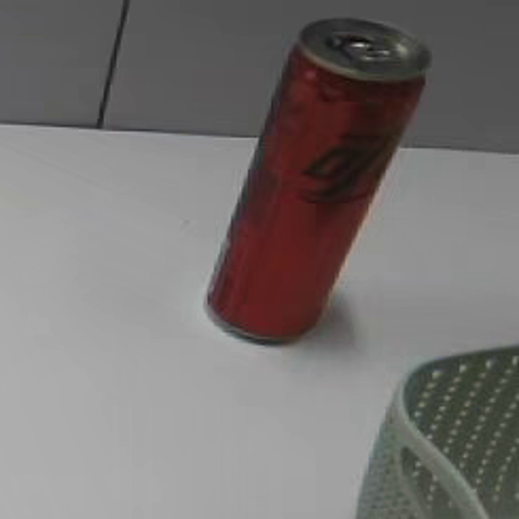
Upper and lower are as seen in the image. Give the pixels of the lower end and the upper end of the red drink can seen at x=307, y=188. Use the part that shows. x=243, y=336 and x=377, y=24
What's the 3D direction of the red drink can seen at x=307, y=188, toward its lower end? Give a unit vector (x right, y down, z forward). [-0.27, 0.77, 0.58]
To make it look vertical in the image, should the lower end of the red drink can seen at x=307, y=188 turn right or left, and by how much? turn it right by 23°
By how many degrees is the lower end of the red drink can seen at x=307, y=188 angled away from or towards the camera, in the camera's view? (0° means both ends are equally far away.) away by 32°
